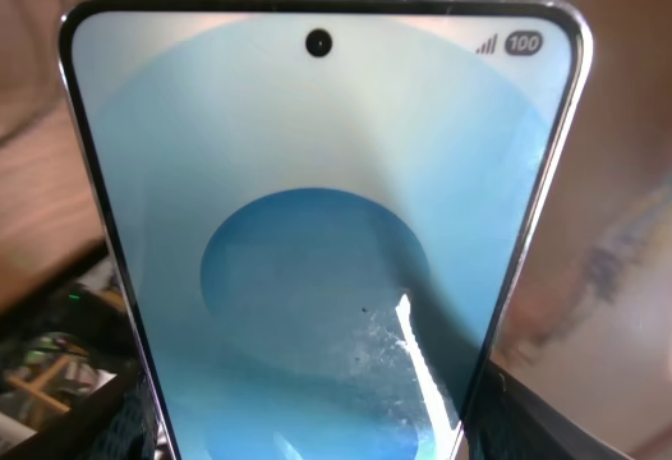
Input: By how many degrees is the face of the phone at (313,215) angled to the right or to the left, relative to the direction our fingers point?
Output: 1 degree left
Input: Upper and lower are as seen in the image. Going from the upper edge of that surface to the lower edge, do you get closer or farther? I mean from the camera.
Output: farther
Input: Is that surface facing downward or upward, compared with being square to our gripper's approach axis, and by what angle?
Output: 3 degrees down
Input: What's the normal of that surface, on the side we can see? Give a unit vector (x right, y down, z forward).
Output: x=0.02, y=0.48, z=-0.87
